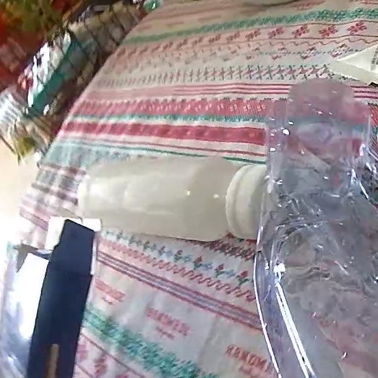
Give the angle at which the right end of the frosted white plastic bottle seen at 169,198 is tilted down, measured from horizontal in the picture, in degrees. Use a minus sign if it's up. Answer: 2
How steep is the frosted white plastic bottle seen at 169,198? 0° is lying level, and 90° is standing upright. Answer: 5°
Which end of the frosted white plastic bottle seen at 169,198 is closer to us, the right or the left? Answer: right
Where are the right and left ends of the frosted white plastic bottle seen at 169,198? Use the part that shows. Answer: 261,203 and 77,197
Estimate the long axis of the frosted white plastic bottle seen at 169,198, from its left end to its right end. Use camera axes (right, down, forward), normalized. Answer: (0.76, 0.05, -0.64)
